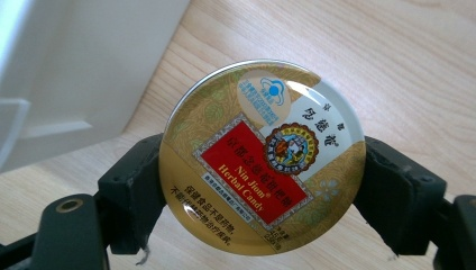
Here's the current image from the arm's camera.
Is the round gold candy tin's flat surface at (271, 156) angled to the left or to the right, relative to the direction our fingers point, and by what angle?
1 deg right

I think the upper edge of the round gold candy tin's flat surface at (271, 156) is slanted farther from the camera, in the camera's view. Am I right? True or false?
false

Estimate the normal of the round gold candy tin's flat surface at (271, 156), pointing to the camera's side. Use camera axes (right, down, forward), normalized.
[0.02, 0.26, -0.97]

